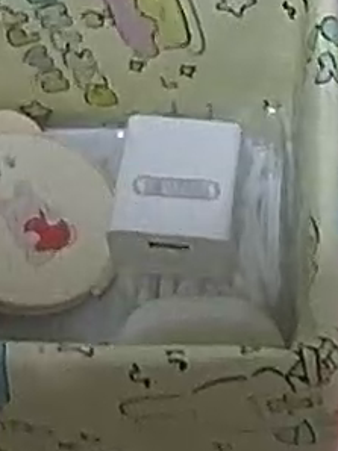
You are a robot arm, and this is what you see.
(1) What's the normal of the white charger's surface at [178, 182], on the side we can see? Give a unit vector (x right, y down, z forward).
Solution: (-0.08, -0.51, -0.86)
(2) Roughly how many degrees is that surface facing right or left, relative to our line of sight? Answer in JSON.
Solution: {"direction": "left", "degrees": 5}
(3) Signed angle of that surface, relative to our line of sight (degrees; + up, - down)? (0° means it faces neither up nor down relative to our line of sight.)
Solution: 33
